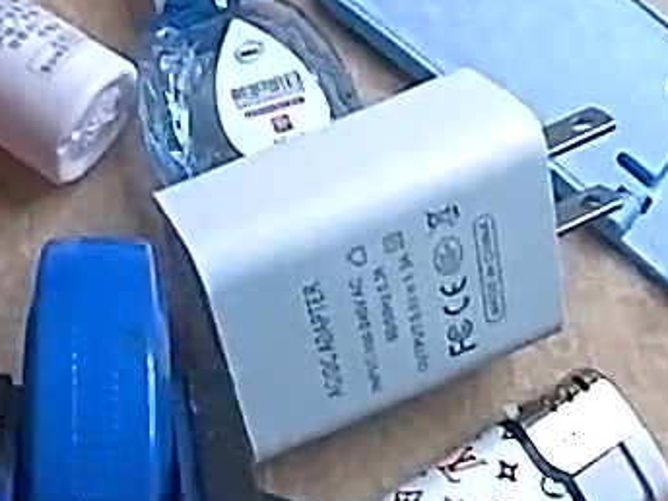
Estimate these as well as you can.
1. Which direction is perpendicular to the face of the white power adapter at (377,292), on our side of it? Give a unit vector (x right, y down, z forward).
(0.38, 0.44, -0.81)
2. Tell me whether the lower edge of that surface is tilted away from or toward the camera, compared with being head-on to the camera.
Away
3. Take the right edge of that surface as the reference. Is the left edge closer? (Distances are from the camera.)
Yes
